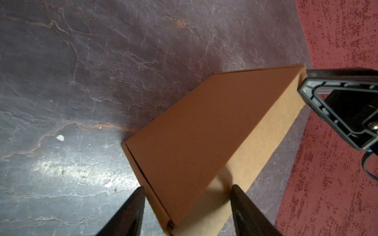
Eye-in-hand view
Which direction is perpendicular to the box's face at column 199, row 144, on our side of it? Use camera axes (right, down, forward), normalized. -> x=-0.38, y=-0.79, z=-0.47
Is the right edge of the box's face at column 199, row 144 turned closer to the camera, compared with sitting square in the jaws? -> yes
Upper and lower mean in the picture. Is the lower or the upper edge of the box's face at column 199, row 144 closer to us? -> lower
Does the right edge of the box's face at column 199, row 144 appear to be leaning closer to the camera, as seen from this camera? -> yes
